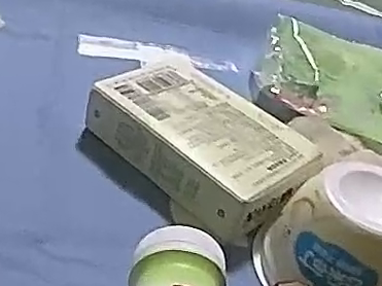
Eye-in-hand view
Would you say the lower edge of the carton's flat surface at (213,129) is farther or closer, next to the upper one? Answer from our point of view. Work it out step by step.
Normal (right, down, forward): (0.22, -0.79, -0.57)
Result: closer
